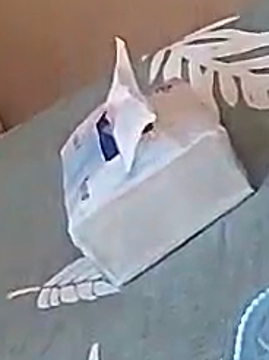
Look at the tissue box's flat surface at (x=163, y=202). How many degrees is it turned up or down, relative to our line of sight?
18° down

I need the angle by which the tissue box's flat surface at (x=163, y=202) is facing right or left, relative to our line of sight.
6° right

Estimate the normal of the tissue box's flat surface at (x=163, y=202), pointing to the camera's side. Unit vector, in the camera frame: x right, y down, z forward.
(0.07, 0.29, -0.96)

